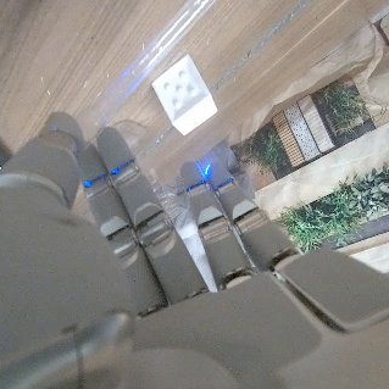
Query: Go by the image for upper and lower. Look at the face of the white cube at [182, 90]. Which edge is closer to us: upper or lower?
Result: the lower edge
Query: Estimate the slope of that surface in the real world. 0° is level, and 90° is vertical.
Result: 86 degrees
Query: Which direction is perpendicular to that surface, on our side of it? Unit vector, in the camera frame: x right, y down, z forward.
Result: [-0.23, -0.11, -0.97]
